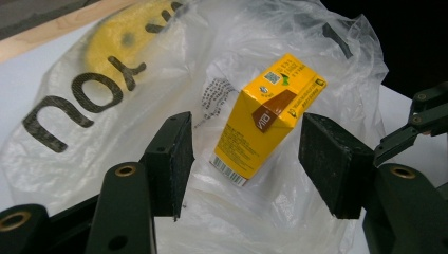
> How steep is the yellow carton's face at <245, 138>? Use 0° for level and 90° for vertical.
87°
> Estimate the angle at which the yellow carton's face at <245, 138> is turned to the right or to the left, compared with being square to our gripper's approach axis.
Left by 38°
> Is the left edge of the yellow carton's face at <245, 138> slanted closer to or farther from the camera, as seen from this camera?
Farther
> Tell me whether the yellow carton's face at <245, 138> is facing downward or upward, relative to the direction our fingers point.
Down
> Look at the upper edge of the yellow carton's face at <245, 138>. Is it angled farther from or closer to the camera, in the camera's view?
Closer
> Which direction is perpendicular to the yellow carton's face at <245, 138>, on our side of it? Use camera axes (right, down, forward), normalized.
[-0.58, 0.57, -0.59]
